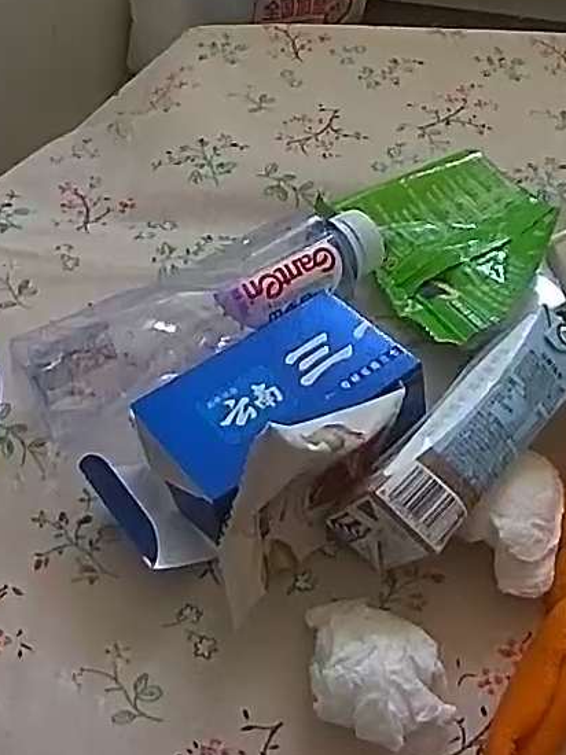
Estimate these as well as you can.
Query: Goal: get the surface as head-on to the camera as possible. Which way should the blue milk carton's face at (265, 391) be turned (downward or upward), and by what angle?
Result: Turn it downward by 36°
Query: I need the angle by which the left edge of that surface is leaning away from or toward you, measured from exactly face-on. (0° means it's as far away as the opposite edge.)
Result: 0°
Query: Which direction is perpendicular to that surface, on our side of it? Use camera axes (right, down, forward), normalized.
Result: (0.01, -0.60, -0.80)
